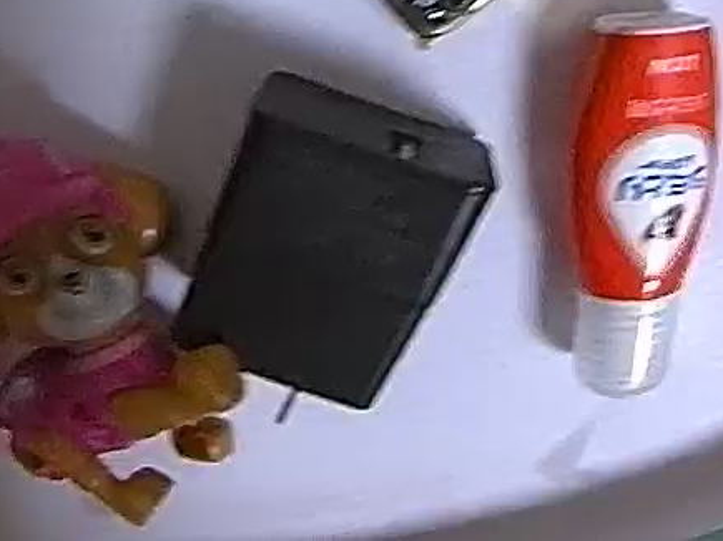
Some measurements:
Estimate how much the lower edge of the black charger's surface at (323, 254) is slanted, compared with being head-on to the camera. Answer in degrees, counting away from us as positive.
26
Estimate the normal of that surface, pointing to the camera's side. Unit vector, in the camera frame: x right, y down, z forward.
(-0.07, 0.44, -0.89)
